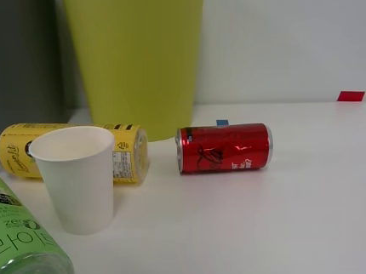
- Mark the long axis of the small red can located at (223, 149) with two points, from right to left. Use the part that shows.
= (272, 145) and (177, 152)
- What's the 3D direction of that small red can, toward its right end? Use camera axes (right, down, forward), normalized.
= [0.99, -0.07, 0.10]
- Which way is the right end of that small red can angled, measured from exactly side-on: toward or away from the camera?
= Away.
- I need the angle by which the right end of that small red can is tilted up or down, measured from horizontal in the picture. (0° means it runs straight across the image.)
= Up by 4°.
